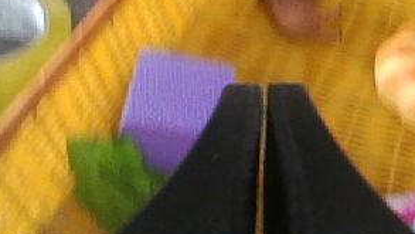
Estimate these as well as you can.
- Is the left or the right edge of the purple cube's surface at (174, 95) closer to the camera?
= left
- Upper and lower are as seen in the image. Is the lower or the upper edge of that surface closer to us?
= lower
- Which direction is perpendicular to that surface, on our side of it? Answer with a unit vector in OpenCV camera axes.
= x=0.23, y=-0.66, z=-0.71
